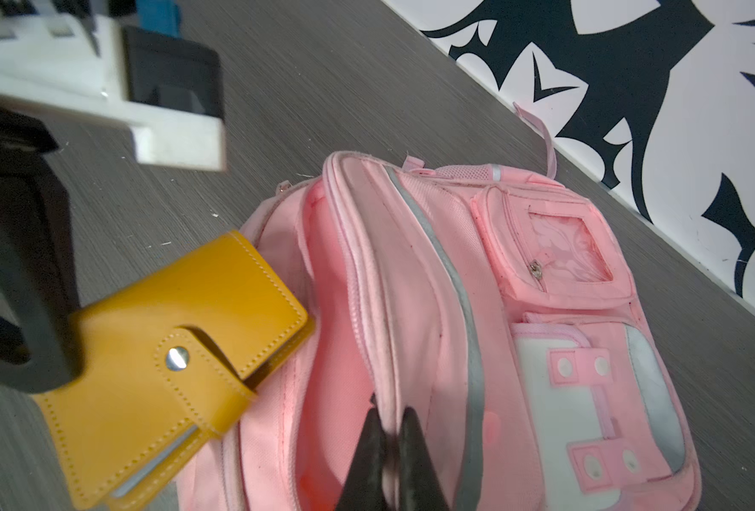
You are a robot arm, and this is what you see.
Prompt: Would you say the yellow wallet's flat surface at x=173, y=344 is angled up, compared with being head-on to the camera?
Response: Yes.

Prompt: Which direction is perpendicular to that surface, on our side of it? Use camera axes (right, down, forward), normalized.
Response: [0.15, -0.45, -0.88]

